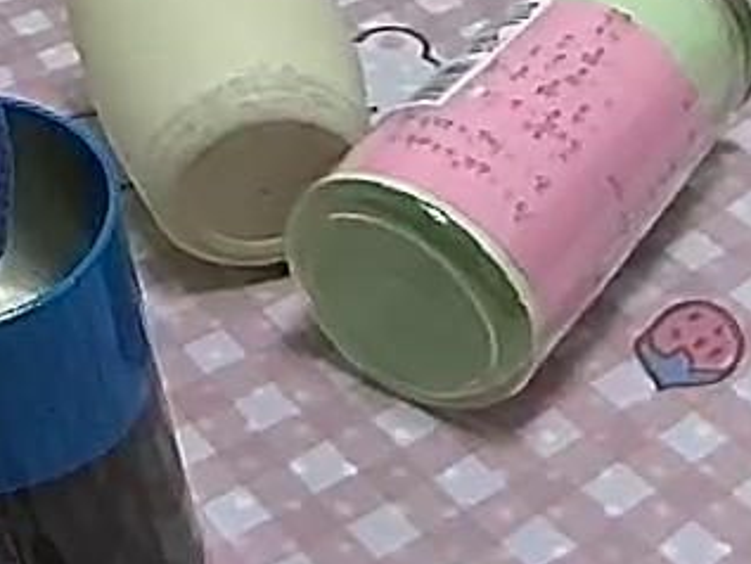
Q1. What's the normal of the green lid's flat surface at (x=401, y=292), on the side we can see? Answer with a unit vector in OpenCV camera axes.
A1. (-0.56, 0.56, -0.61)

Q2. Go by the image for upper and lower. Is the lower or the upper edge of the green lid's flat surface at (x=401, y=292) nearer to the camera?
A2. upper

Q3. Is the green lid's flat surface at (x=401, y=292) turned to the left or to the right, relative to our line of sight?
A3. left

